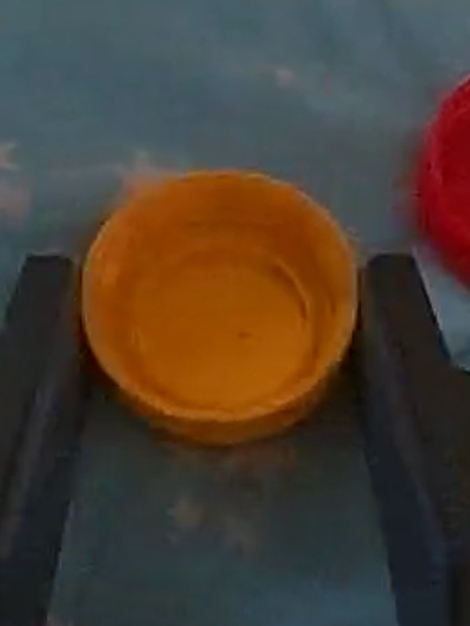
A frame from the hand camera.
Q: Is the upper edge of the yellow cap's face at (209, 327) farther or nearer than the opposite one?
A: farther
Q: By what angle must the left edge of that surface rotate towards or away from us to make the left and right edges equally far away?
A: 0 deg
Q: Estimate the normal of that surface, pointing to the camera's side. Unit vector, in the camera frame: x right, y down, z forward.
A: (0.02, -0.17, -0.99)
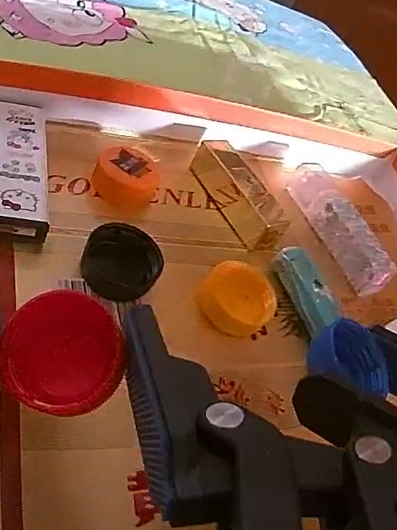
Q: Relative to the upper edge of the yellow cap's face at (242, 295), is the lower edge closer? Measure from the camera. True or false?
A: true
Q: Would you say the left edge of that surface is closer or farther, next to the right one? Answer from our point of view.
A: closer
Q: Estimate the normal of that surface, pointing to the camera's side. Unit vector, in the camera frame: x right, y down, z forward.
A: (0.45, -0.43, -0.78)
